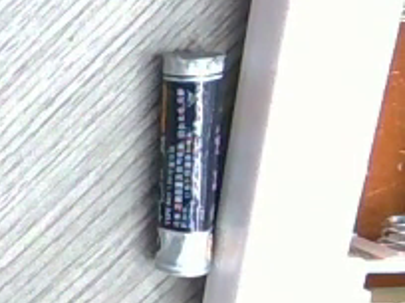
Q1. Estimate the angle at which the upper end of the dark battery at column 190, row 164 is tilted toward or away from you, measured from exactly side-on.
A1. Toward by 15 degrees

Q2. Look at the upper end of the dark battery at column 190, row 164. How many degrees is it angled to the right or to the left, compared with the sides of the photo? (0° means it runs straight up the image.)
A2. Right by 2 degrees

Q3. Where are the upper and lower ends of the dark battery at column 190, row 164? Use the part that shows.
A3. column 193, row 51 and column 185, row 275

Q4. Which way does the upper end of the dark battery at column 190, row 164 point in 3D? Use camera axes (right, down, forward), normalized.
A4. [0.02, -0.97, -0.25]

